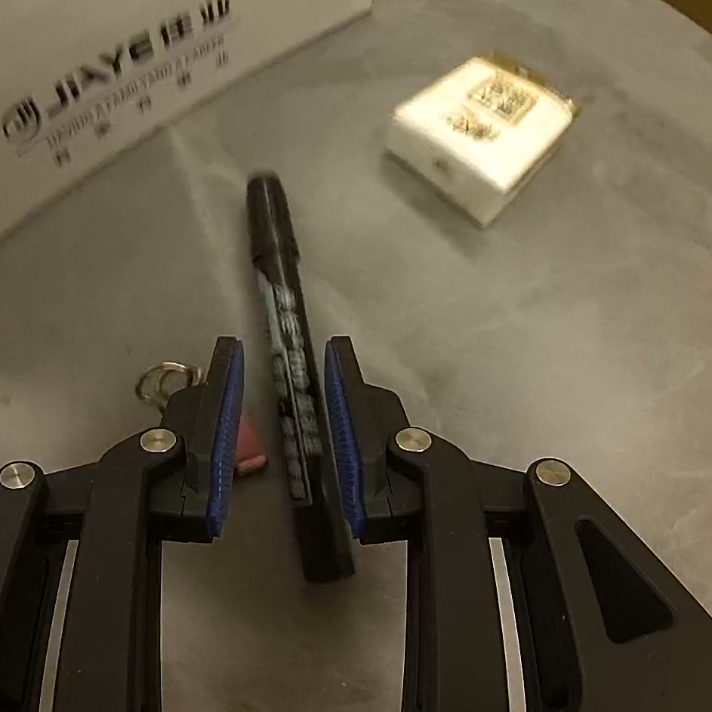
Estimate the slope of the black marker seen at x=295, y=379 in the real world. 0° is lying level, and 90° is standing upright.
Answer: 1°.
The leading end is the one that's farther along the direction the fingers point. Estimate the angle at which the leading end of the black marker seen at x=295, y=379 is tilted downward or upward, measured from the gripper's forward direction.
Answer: 42° upward.
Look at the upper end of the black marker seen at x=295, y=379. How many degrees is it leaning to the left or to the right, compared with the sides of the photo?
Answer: 9° to the left.
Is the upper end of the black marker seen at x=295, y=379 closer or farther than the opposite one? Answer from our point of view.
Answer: Farther.
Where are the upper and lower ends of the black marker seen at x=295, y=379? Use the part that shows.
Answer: x=263, y=173 and x=328, y=581
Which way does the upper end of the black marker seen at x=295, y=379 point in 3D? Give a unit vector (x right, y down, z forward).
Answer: x=-0.21, y=-0.94, z=0.28
